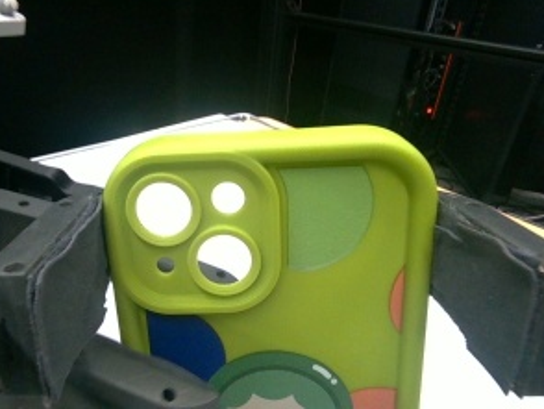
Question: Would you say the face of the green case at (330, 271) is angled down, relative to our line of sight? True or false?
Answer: True

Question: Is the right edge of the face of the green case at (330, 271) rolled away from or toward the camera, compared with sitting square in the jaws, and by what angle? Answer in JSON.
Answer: {"direction": "toward", "degrees": 2}

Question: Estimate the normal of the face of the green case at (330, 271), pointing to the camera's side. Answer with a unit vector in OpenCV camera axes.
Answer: (0.08, 0.28, -0.96)

